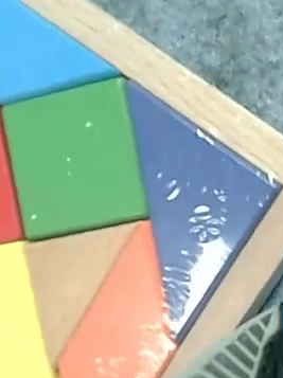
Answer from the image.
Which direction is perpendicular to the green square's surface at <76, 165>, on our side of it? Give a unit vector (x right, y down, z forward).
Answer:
[-0.49, -0.02, -0.87]
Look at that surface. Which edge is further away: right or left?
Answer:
left
